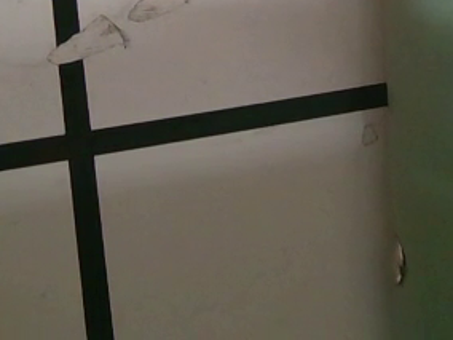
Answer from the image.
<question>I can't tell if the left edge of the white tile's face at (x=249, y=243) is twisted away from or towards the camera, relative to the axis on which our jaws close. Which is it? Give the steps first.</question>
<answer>Normal (right, down, forward): x=0.18, y=0.13, z=-0.97
Line between the fingertips: x=1.00, y=0.00, z=-0.02
Result: towards</answer>
